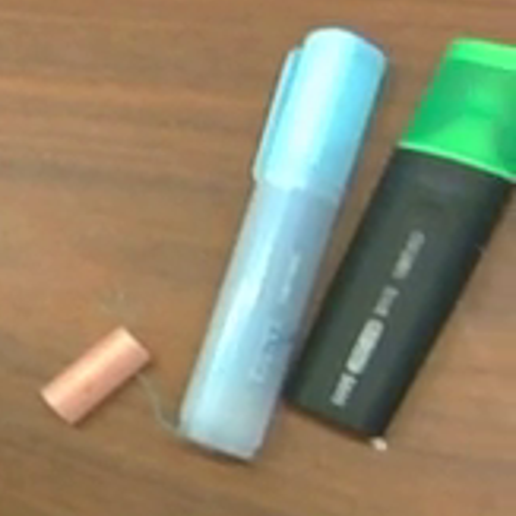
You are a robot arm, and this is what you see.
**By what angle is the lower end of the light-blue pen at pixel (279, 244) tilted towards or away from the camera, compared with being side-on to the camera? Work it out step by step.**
Ends: lower (214, 451); upper (346, 31)
Axis, upper to lower (right, down, forward): x=-0.27, y=0.95, z=-0.18
Result: 11° towards

